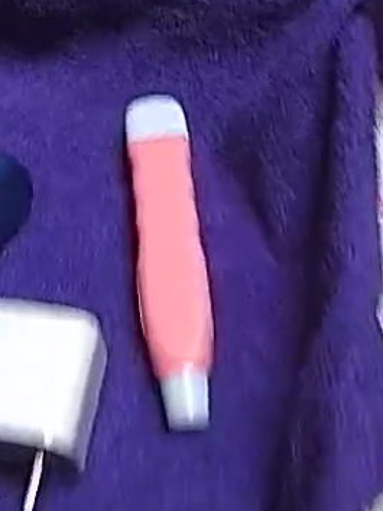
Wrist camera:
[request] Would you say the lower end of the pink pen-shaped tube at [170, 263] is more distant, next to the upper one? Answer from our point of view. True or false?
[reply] False
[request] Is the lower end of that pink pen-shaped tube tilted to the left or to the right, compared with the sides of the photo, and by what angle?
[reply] Right by 6°
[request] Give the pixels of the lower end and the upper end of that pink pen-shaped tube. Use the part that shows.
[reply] [186, 431] and [154, 95]
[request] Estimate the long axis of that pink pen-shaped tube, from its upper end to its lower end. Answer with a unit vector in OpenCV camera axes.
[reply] x=0.10, y=0.87, z=-0.48
